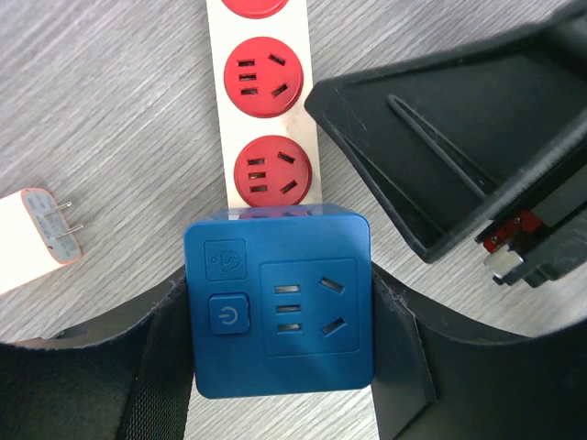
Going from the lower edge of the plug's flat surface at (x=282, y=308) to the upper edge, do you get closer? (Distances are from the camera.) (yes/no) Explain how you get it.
Normal (right, down, forward): [0.04, 0.09, -1.00]
Result: Yes
